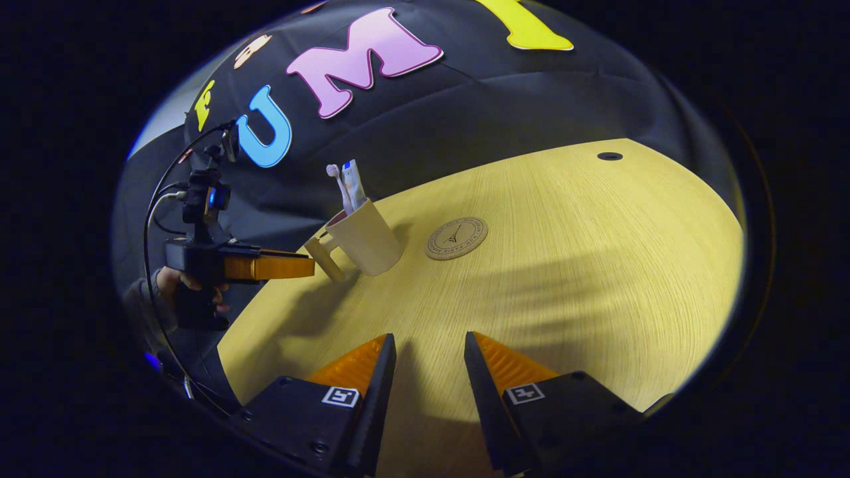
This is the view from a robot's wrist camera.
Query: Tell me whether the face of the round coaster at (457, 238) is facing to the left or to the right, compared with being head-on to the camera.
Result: Left.
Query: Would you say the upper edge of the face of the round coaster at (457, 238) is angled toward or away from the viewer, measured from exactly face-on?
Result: Away.
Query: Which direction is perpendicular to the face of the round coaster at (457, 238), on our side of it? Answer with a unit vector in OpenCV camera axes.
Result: (-0.48, -0.74, -0.48)
